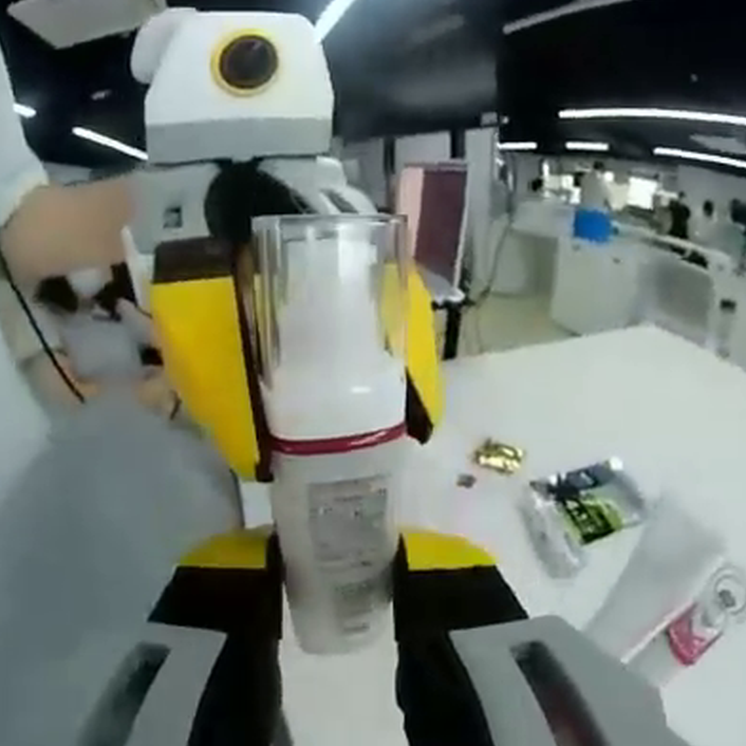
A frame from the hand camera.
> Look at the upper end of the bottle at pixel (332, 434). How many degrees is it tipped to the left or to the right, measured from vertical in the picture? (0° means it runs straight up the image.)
left by 3°
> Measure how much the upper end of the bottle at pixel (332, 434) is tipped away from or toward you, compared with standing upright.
away by 11°
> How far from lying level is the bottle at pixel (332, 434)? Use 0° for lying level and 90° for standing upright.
79°
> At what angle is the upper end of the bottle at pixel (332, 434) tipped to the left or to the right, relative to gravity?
right by 1°
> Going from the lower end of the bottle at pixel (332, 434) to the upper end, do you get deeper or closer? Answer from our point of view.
closer
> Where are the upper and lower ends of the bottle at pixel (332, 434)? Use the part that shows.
(323, 214) and (343, 651)
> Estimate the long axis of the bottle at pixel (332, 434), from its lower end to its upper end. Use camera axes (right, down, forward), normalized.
(-0.01, -0.96, -0.27)
